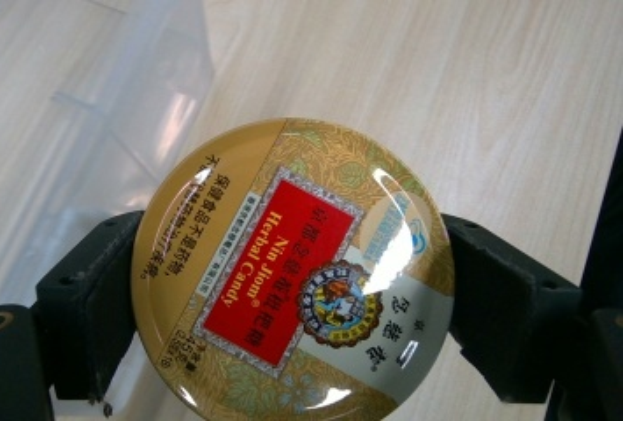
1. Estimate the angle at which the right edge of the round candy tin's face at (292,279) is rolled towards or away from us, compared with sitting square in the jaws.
1 degree towards
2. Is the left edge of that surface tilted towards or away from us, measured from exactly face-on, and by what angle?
5 degrees towards
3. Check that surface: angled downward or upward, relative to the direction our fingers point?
up
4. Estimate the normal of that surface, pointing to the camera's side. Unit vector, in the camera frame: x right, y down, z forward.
(0.14, -0.06, -0.99)
